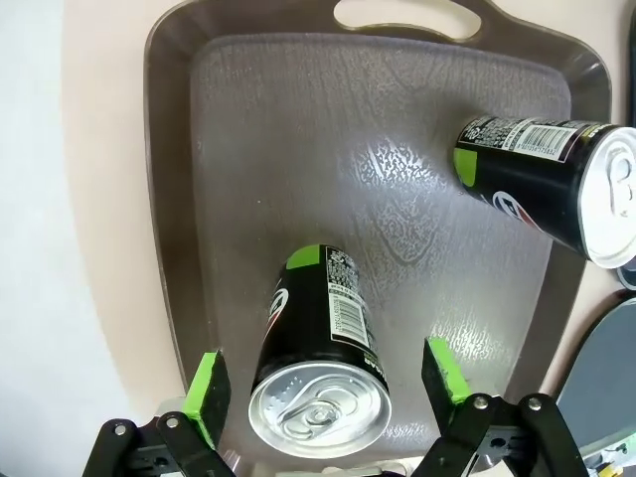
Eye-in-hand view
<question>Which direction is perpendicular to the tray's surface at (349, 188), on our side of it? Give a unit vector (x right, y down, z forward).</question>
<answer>x=0.02, y=0.34, z=-0.94</answer>
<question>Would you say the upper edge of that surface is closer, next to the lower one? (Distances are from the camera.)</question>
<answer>yes</answer>
